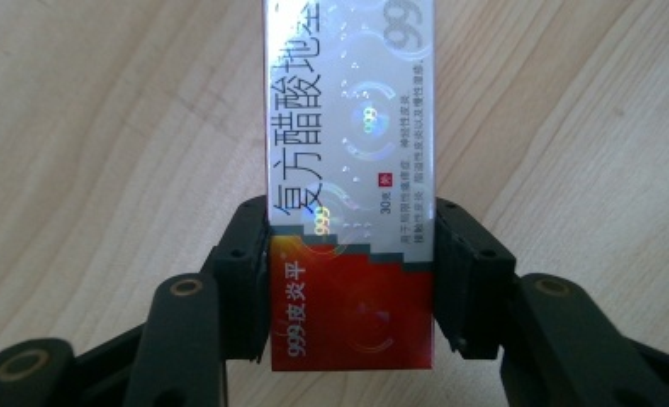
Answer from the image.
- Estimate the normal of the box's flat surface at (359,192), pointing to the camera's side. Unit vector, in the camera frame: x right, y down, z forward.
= (0.03, 0.04, -1.00)
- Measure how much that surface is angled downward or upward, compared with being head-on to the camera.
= 0 deg.
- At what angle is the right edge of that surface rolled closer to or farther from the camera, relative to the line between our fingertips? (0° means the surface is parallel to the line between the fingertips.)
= 2 deg closer.
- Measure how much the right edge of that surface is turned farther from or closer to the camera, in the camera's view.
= 5 deg farther.
